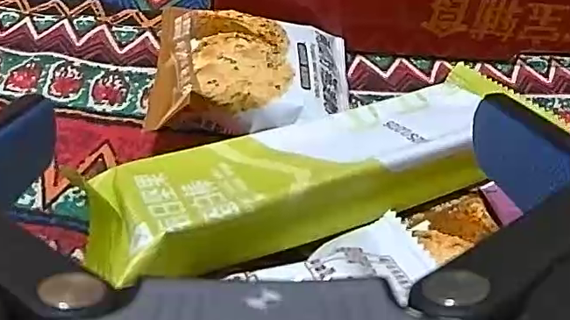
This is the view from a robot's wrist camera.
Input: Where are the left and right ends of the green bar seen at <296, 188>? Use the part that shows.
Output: <78, 240> and <508, 116>
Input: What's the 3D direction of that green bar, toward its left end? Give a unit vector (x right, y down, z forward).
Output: x=-0.89, y=0.24, z=-0.39
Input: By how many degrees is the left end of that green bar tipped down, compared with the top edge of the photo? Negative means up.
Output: 16
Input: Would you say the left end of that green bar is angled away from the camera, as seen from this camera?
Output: Nope
